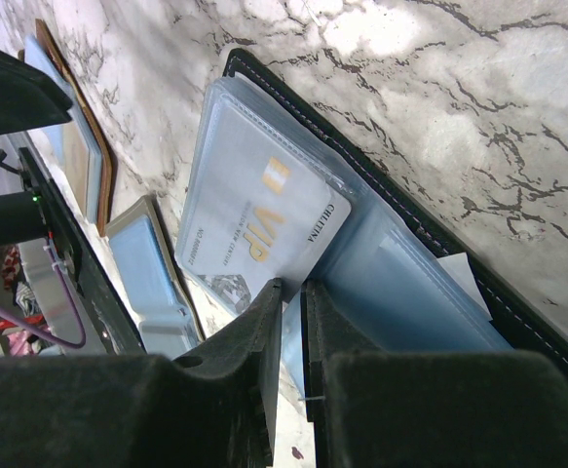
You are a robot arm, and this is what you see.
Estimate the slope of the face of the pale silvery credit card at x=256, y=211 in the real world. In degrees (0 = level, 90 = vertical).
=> 11 degrees
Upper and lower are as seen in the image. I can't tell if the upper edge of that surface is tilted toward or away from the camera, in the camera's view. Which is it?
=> Toward
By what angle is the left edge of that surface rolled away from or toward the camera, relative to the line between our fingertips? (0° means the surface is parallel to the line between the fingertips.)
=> Away by 34 degrees
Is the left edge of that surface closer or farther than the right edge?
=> Farther
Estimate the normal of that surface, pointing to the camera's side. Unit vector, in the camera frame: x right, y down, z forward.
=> (-0.62, 0.39, -0.68)
